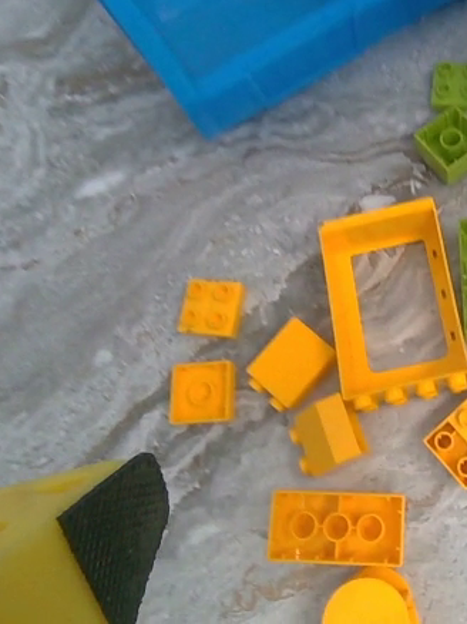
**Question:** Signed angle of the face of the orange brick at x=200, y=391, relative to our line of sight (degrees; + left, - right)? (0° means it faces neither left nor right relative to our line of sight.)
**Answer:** 20

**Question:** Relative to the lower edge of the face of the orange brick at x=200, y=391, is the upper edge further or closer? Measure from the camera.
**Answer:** further

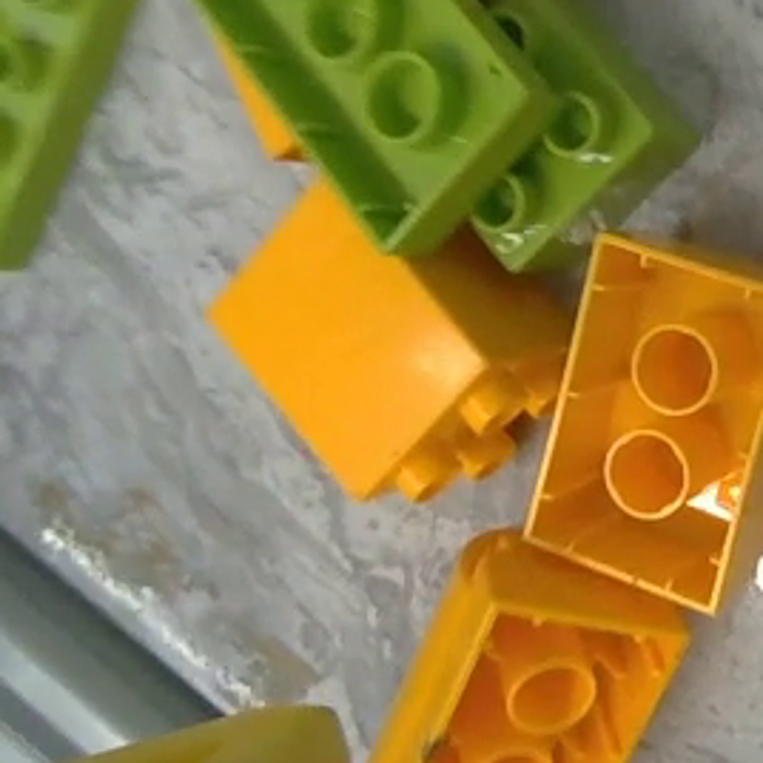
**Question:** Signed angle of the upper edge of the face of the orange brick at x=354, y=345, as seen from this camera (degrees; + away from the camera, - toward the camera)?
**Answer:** -7

